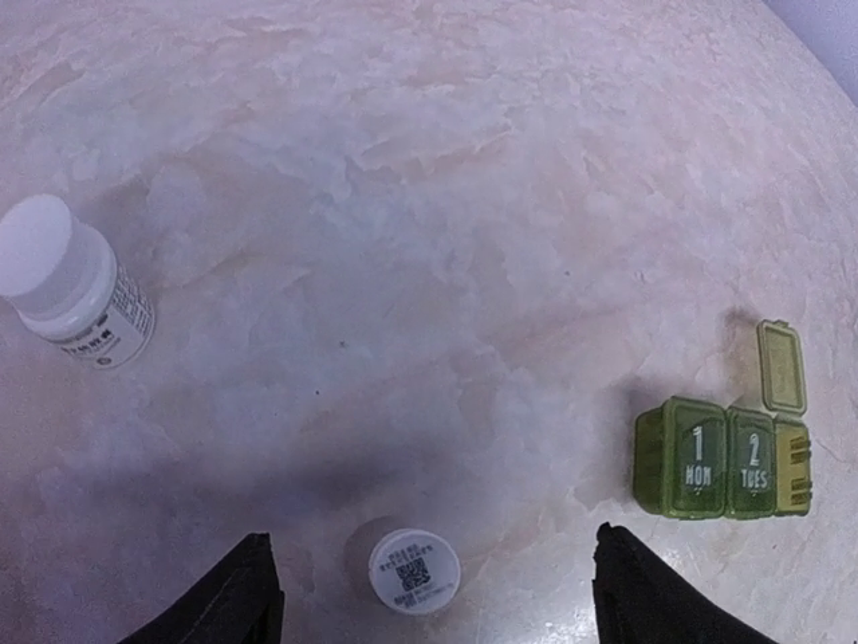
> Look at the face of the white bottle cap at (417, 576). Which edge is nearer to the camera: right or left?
The left edge.
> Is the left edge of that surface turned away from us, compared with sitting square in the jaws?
No.
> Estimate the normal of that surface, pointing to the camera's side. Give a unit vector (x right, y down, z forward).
x=0.17, y=-0.36, z=-0.92
